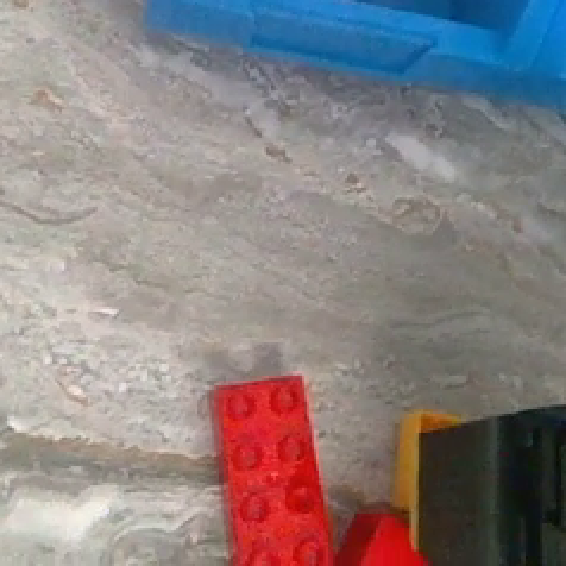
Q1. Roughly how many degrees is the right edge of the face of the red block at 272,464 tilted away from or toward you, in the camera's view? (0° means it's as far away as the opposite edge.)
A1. Away from me by 10 degrees.

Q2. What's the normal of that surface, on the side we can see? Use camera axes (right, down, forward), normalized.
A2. x=0.18, y=-0.21, z=-0.96

